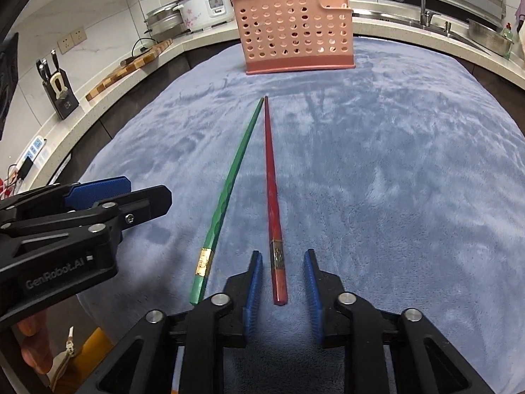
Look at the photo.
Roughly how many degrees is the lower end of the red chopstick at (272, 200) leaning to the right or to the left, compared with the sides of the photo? 4 deg to the right
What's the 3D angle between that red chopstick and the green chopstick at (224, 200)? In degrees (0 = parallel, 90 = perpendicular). 12 deg
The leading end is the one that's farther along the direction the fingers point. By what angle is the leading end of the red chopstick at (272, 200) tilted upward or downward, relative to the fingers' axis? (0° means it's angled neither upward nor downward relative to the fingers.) 39 deg upward
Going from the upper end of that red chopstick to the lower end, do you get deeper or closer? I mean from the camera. closer
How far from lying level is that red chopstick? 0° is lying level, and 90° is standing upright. 1 deg
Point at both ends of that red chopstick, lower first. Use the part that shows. (281, 305) and (266, 96)
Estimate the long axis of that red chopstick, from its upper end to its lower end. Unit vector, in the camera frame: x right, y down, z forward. (0.03, 0.78, -0.62)
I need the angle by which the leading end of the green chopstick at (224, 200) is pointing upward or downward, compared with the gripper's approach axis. 41 deg upward
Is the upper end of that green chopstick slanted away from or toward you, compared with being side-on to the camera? away from me
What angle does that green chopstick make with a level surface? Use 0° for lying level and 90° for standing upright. 1 deg
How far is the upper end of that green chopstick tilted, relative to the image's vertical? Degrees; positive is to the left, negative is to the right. -18
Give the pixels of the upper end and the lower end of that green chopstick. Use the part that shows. (263, 97) and (194, 305)
